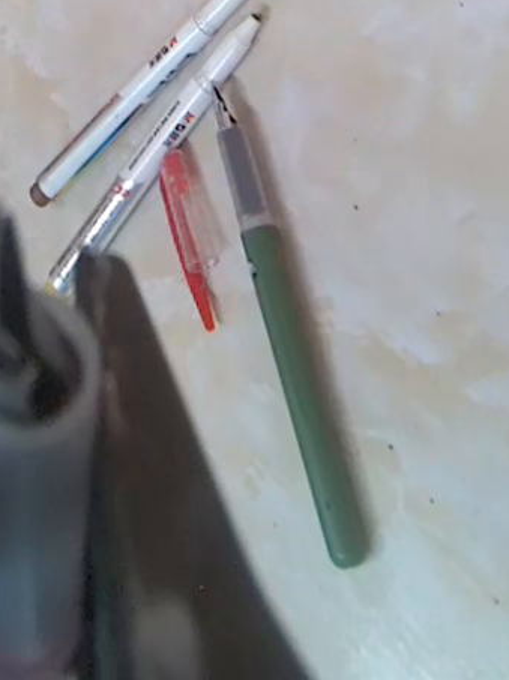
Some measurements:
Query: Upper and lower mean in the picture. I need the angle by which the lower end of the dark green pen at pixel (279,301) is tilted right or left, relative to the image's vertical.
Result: Right by 16 deg.
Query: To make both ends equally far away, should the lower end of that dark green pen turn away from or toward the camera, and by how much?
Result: Turn it away from the camera by 11 deg.
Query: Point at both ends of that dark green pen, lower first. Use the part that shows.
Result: (355,566) and (218,83)
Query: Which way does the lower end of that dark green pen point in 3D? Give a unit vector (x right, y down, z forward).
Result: [0.24, 0.96, -0.16]
